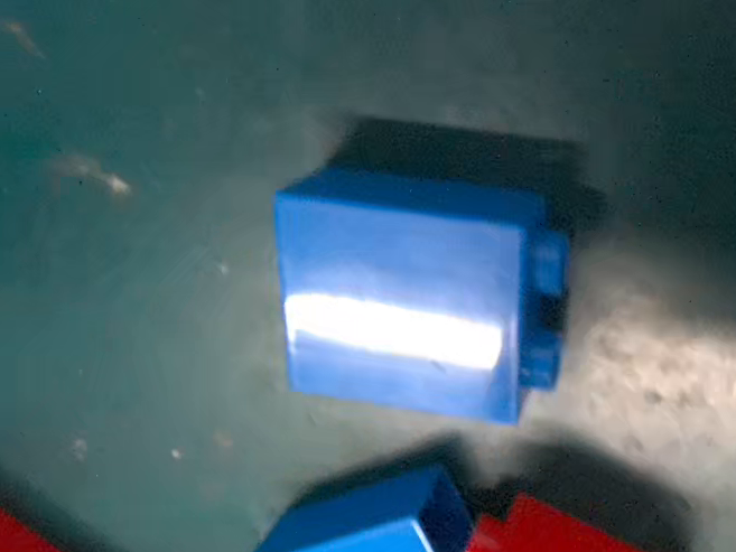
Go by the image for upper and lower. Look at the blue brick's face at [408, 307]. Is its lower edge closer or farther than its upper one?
Farther

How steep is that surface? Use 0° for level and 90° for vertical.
1°

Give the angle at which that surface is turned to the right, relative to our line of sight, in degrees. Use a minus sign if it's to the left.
-22

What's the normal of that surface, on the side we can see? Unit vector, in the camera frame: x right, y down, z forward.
(-0.39, 0.33, -0.86)

